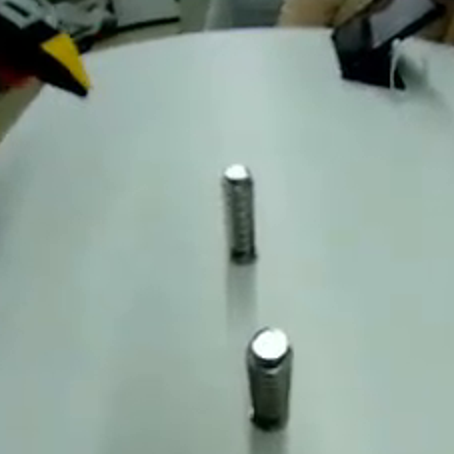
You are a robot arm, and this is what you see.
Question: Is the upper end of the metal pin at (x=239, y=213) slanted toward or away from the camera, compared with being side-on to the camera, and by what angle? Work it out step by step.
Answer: Ends: upper (x=236, y=164); lower (x=243, y=263)
Axis, lower to upper (right, down, forward): (-0.08, -0.76, -0.64)
Result: Toward by 39°

